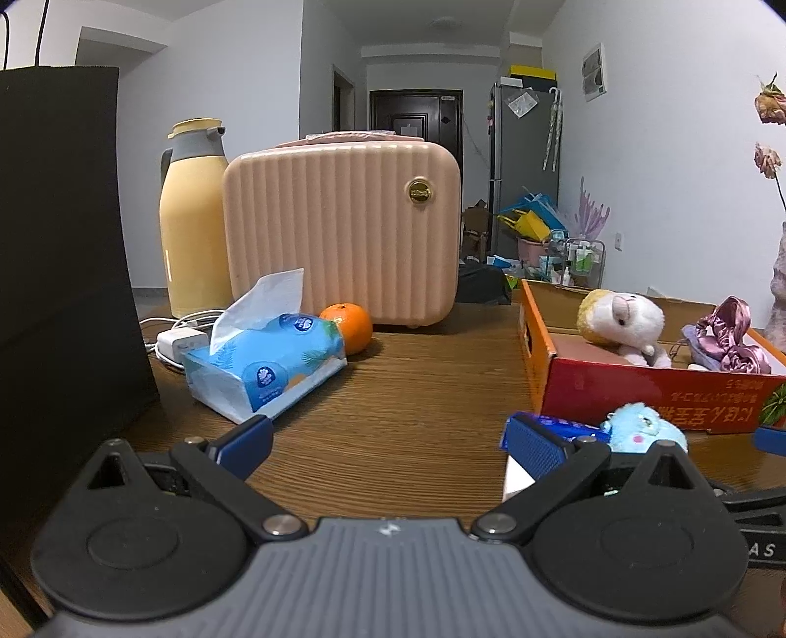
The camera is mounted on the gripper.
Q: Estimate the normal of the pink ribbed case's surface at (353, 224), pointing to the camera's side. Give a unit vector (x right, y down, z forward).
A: [-0.11, 0.36, -0.93]
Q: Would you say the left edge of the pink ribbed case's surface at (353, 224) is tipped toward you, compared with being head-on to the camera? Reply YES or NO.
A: NO
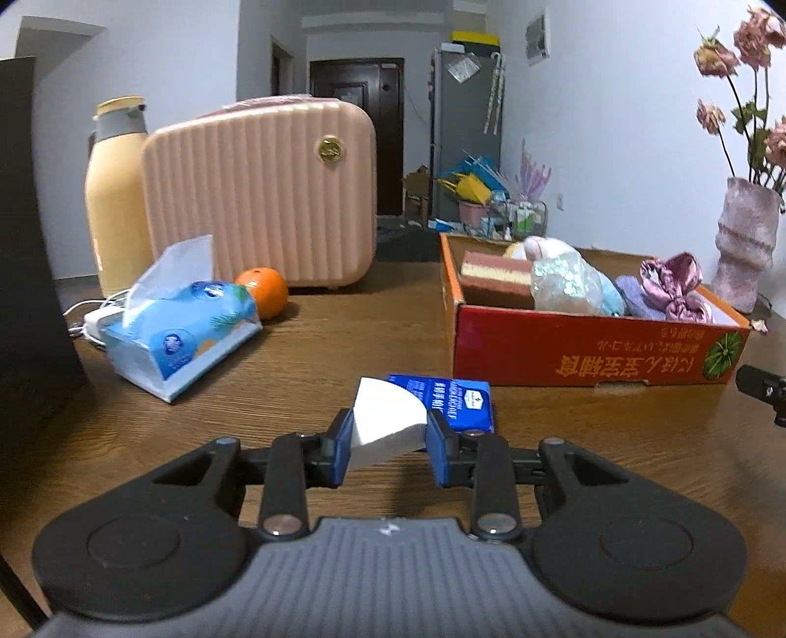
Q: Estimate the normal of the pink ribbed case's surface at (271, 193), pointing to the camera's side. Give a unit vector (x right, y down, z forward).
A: [0.05, 0.45, -0.89]
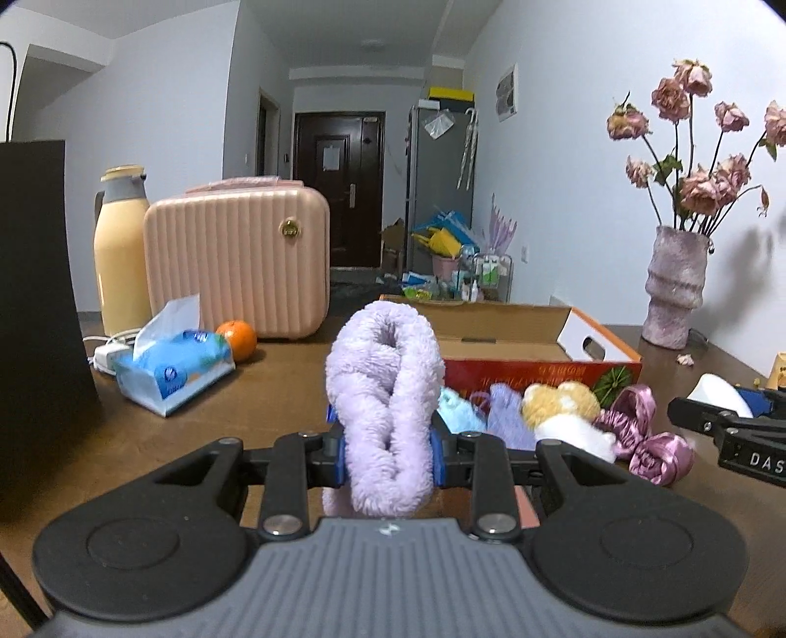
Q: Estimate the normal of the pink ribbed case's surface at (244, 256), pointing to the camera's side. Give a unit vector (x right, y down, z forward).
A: [0.09, 0.32, -0.94]
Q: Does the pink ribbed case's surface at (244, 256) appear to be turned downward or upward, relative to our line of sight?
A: Down
